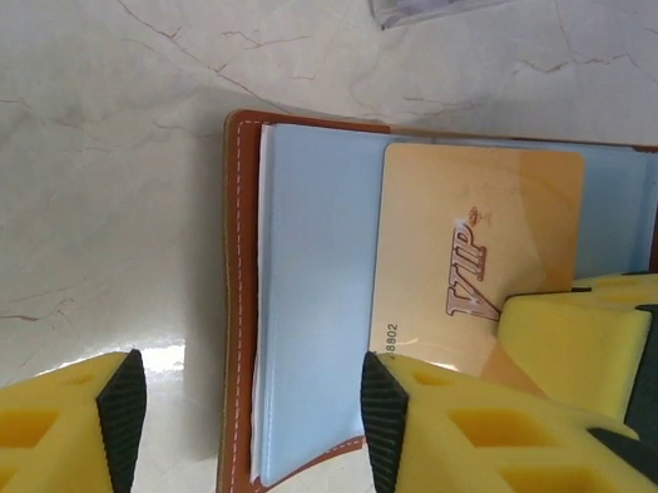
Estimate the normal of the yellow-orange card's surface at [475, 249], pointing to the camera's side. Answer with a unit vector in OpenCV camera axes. (0.05, 0.25, -0.97)
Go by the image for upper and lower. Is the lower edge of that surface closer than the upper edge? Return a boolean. False
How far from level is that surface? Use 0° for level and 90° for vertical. 31 degrees.
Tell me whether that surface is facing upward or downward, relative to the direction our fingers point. Up.
